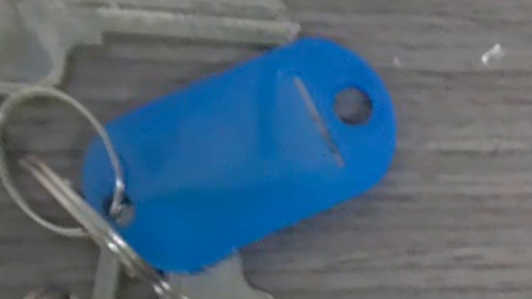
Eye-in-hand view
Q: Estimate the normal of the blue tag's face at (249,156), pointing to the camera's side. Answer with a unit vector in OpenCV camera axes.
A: [-0.07, -0.35, -0.93]
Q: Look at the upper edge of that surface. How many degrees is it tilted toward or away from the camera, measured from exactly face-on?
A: 20 deg away
